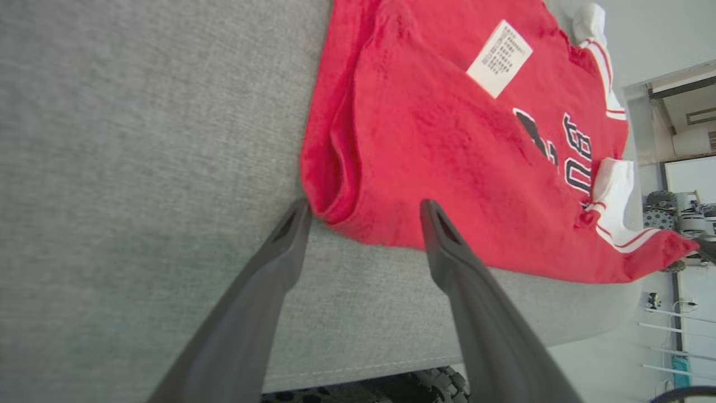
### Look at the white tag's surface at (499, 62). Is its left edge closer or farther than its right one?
closer

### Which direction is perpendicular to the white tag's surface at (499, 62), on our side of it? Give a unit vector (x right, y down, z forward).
[0.16, 0.64, -0.75]

